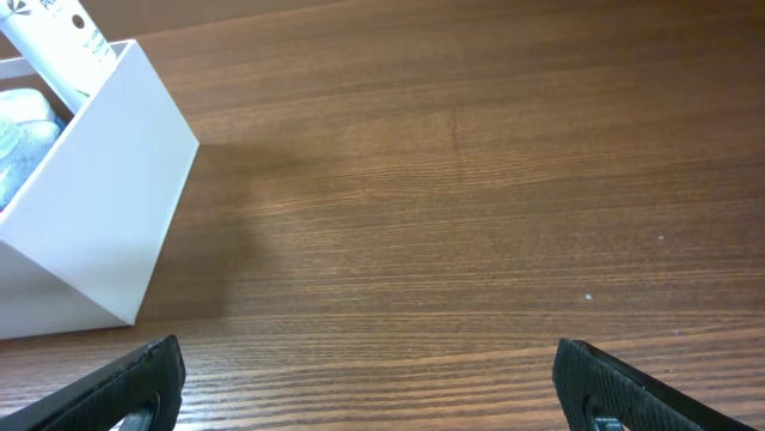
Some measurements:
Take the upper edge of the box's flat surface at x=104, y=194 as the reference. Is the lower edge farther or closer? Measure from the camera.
closer
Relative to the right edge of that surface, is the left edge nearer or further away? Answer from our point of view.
nearer
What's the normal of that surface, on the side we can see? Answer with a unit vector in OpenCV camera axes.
(0.99, -0.12, -0.05)
